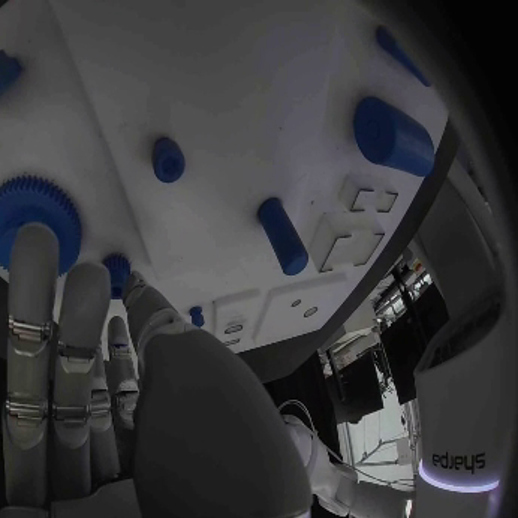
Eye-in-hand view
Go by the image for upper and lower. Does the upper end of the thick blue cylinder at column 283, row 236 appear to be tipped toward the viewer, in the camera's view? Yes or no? No.
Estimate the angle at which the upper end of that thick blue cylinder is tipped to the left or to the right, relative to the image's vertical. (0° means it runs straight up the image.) 26 deg to the left.
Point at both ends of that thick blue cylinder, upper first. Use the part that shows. column 264, row 200 and column 299, row 272
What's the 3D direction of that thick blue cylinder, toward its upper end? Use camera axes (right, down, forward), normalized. [-0.38, -0.78, 0.51]
